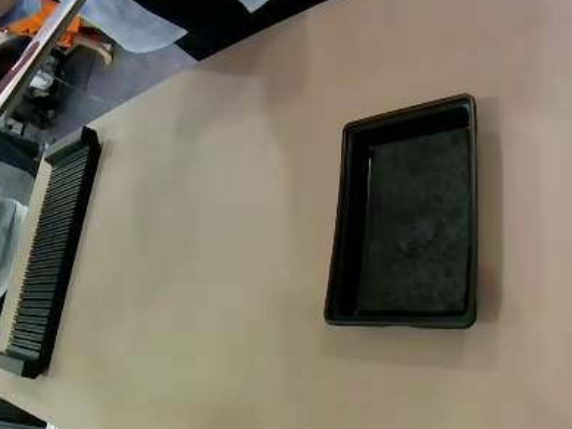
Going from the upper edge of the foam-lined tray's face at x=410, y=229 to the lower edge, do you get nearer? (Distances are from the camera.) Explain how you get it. Normal (right, down, forward): x=-0.65, y=-0.35, z=-0.68
Result: yes
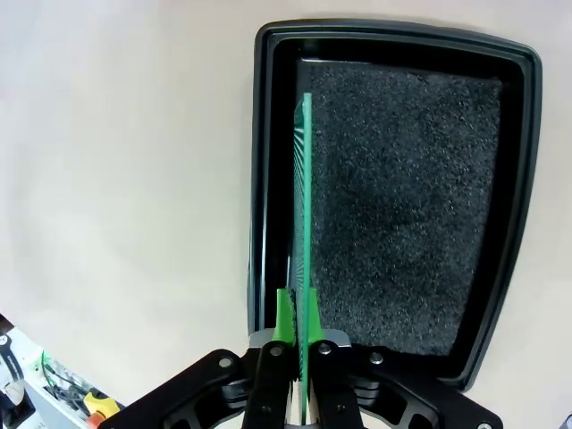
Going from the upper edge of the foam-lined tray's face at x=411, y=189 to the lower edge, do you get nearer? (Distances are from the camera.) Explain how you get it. Normal (right, down, forward): x=-0.33, y=0.23, z=-0.92
Result: no
